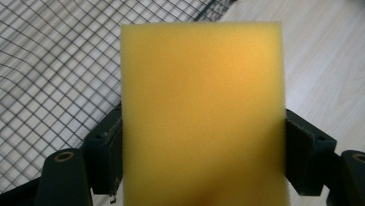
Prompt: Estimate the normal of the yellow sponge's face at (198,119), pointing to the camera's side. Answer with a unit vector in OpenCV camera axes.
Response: [0.01, 0.01, -1.00]

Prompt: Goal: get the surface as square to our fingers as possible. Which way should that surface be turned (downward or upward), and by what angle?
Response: Turn it 17 degrees down.

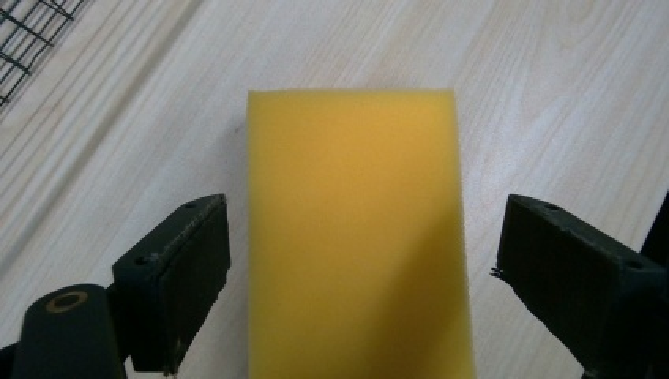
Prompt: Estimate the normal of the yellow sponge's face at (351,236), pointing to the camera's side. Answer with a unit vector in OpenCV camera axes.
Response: [0.04, -0.10, -0.99]

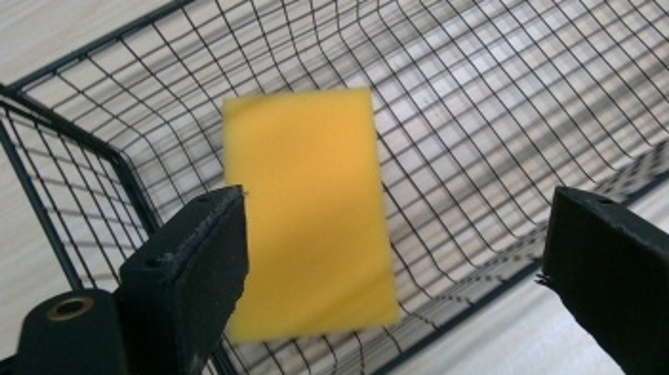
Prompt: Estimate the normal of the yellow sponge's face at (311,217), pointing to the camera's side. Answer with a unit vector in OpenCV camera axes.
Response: [-0.05, -0.22, -0.97]

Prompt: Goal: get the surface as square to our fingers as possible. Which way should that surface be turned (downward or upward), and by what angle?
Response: Turn it 31 degrees down.

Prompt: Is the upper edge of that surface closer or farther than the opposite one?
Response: Farther.

